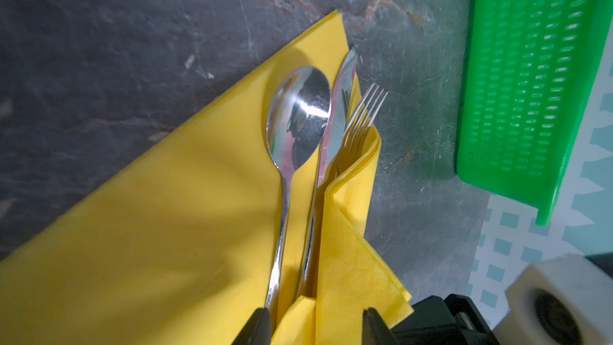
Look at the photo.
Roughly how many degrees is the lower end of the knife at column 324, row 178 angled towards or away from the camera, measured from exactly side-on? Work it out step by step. Ends: lower column 299, row 300; upper column 351, row 45
Axis, upper to lower (right, down, forward): x=-0.21, y=0.98, z=-0.01
Result: 0°.
